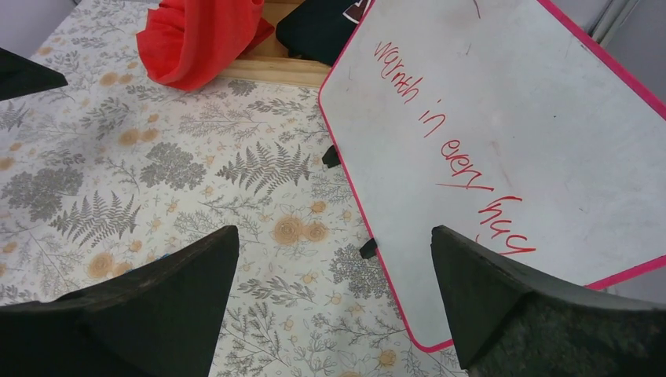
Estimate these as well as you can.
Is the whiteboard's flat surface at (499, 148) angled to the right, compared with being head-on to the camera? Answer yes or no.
no
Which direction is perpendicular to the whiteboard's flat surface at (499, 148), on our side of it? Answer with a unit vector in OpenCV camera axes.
(-0.83, -0.04, -0.55)
